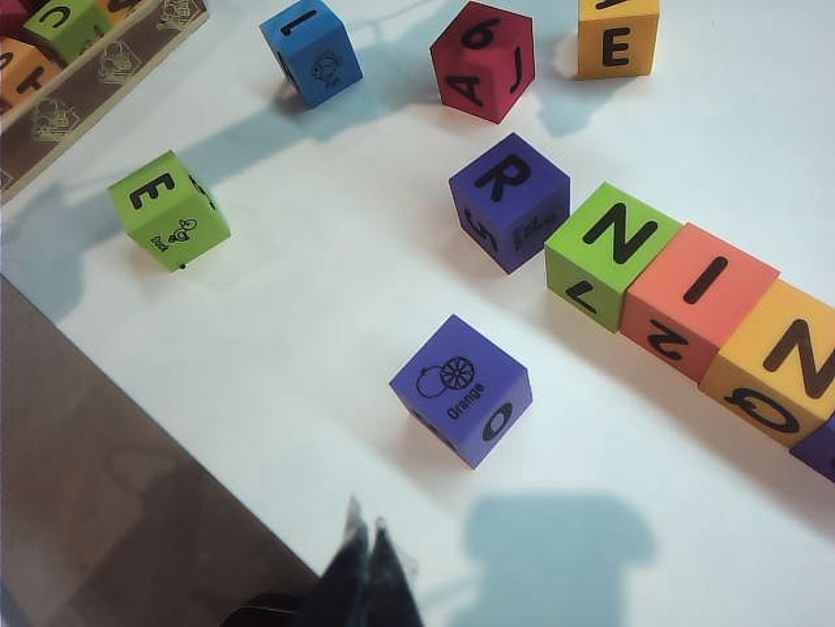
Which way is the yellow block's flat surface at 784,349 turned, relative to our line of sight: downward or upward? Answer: up
